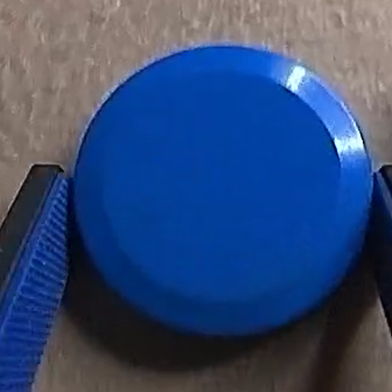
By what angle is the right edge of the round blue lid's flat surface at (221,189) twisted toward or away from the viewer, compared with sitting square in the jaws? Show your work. Normal (right, down, forward): (-0.11, -0.02, -0.99)
Line between the fingertips: (1.00, 0.01, -0.02)
Result: 5° toward the viewer
